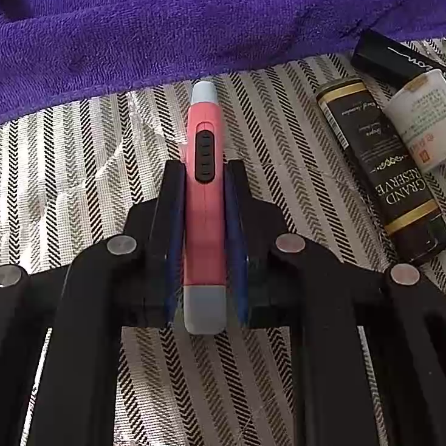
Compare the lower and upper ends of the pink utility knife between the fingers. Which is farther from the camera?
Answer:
the upper end
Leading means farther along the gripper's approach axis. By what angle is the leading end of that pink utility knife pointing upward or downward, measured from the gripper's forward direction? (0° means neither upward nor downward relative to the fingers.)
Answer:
40 deg upward
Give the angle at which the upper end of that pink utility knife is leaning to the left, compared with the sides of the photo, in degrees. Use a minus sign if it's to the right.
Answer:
0
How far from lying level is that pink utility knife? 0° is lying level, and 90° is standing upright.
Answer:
3 deg
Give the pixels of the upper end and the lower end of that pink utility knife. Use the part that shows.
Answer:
(204, 80) and (205, 333)
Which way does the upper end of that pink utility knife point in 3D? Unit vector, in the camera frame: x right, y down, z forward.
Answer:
(-0.03, -0.98, 0.22)
